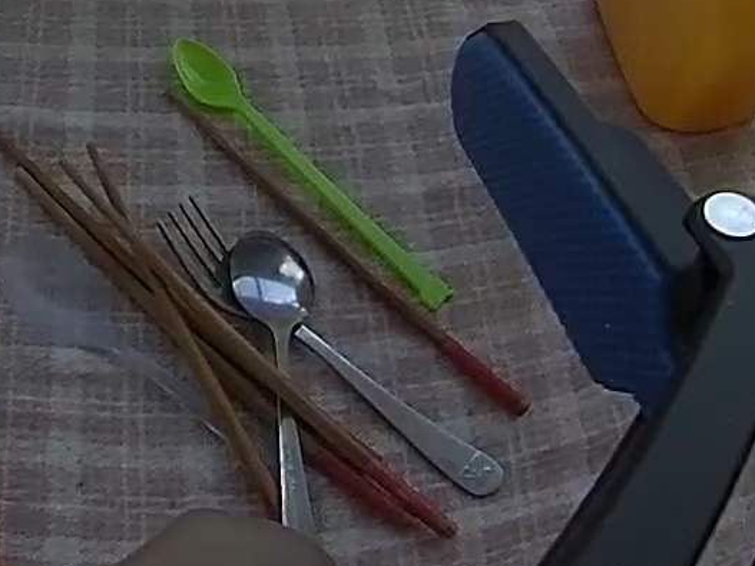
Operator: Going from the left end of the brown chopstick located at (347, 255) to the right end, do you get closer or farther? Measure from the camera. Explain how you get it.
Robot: Ends: right (525, 411); left (172, 89)
Axis, left to right (right, down, forward): (0.72, 0.68, -0.10)
Result: closer
